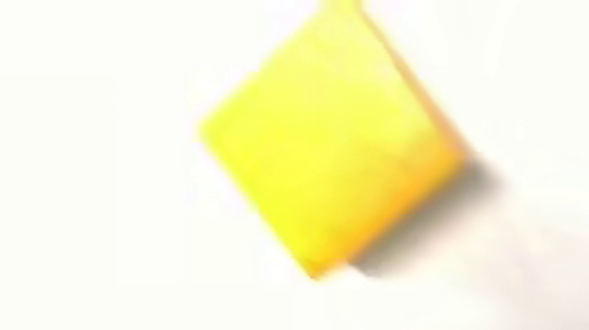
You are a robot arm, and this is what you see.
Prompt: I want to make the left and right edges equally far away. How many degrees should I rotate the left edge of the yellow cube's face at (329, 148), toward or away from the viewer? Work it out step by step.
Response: Normal (right, down, forward): [-0.21, 0.08, -0.97]
Result: turn it toward the viewer by 10°

